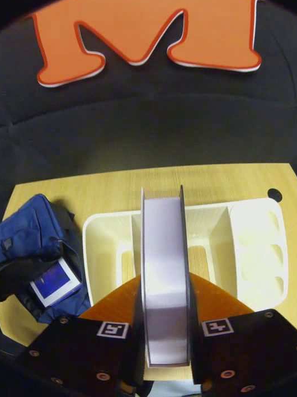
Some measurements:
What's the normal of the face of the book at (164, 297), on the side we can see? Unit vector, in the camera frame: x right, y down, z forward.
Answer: [-0.07, -0.47, -0.88]
